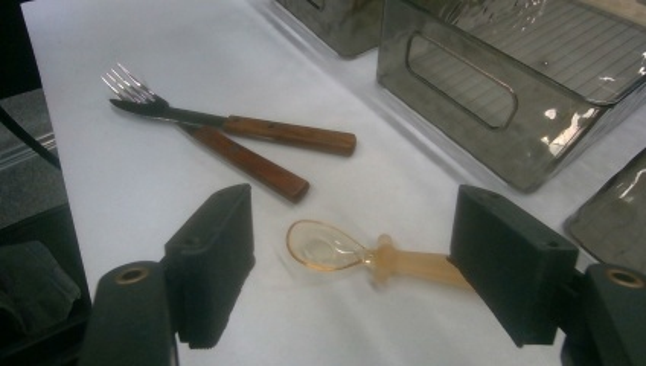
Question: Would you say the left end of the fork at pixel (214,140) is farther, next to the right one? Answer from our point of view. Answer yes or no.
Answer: yes

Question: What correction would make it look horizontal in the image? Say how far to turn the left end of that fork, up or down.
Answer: turn it 30 degrees down

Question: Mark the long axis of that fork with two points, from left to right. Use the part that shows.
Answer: (103,76) and (305,193)

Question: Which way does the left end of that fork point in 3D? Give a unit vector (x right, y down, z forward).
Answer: (-0.81, -0.44, 0.39)

